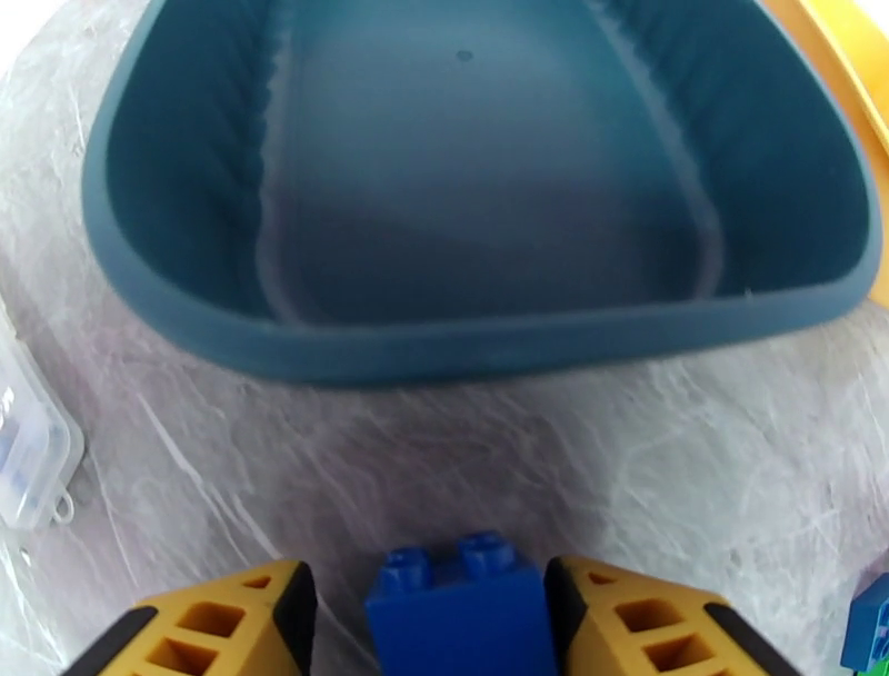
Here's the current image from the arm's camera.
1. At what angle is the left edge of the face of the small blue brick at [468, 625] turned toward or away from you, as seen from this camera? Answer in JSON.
{"direction": "toward", "degrees": 7}
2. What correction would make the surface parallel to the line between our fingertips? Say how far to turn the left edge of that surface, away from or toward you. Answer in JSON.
{"turn": "away", "degrees": 2}
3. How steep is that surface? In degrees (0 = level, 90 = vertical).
3 degrees
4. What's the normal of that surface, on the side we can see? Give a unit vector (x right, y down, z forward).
[0.06, -0.30, -0.95]
